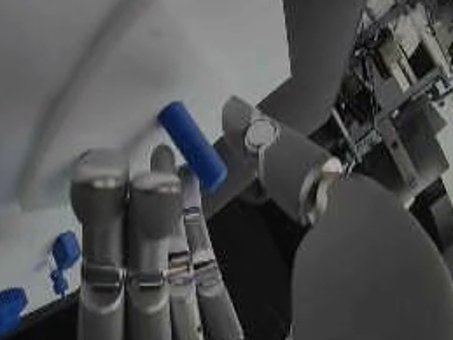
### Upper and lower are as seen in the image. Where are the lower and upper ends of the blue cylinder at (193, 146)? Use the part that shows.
(219, 186) and (167, 105)

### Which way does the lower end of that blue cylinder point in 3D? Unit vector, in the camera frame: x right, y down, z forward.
x=0.63, y=0.77, z=-0.11

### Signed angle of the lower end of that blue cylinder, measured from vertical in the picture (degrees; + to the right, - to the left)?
33

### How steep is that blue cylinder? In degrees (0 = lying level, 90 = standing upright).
82°

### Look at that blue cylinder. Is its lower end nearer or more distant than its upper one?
Nearer

